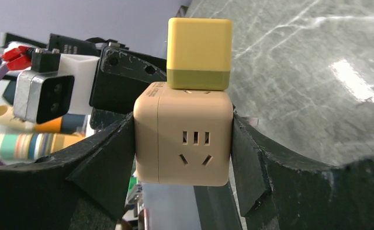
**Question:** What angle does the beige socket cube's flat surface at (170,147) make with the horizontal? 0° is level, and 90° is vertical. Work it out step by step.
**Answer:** Normal (right, down, forward): x=-0.08, y=0.32, z=-0.94
Up: x=-0.90, y=-0.10, z=-0.43
Result: 63°

